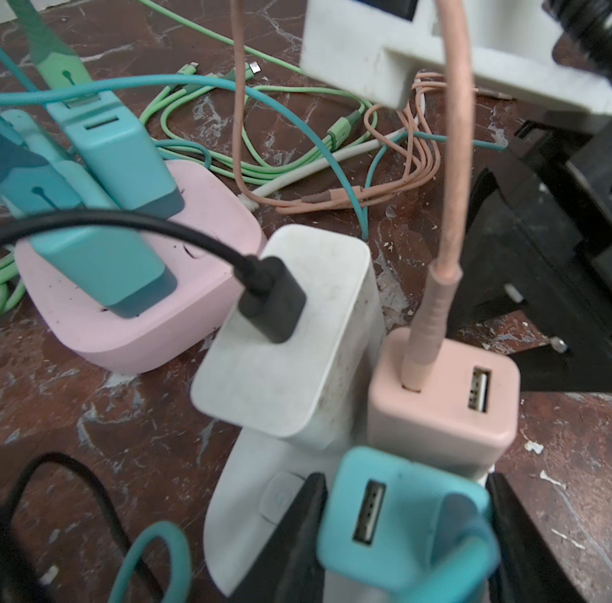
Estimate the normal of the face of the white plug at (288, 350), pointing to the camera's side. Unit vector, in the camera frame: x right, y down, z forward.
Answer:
x=-0.22, y=-0.47, z=-0.86
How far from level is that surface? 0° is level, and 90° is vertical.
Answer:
3 deg.
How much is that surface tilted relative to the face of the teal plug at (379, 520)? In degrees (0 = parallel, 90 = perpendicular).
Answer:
2 deg.
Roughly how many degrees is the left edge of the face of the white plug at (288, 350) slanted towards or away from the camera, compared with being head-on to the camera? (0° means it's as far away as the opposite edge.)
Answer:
16 deg away.
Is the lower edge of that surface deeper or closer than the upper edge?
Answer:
Closer.
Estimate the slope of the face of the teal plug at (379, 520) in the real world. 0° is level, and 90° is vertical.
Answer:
5 deg.
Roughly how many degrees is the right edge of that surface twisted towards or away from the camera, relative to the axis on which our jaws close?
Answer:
0 deg.
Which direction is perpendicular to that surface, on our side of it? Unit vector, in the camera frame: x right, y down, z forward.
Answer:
x=-0.26, y=-0.45, z=-0.85
